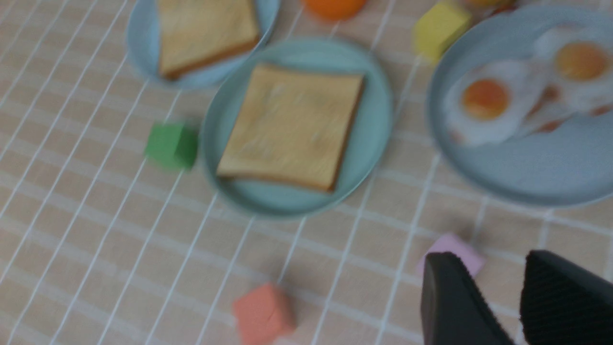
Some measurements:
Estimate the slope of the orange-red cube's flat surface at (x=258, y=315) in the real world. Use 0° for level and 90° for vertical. 1°
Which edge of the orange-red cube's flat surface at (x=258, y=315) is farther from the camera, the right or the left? left
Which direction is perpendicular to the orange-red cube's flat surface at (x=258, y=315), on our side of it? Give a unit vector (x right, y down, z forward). x=-0.26, y=-0.35, z=-0.90
